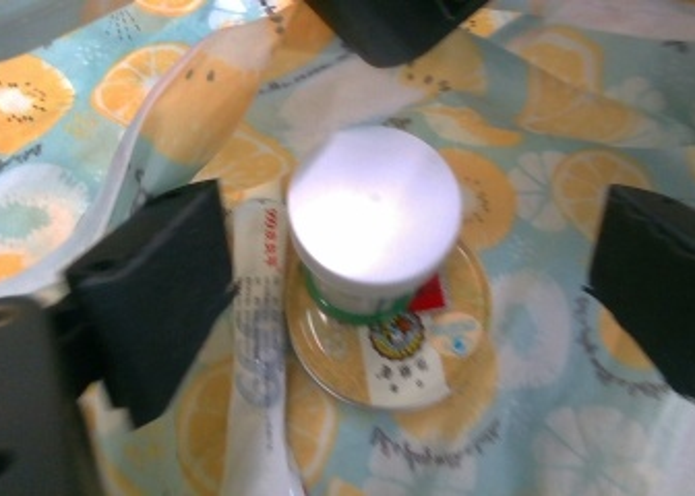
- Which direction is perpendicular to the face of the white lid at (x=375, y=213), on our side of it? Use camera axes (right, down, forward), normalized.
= [0.04, -0.36, -0.93]
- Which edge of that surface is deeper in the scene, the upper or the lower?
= the upper edge
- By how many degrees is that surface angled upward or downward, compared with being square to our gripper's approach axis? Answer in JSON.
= {"direction": "up", "degrees": 39}
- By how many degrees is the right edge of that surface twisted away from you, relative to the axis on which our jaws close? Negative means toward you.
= 6
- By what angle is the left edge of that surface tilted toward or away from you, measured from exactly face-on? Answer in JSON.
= {"direction": "toward", "degrees": 6}
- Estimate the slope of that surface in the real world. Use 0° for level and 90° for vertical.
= 0 degrees
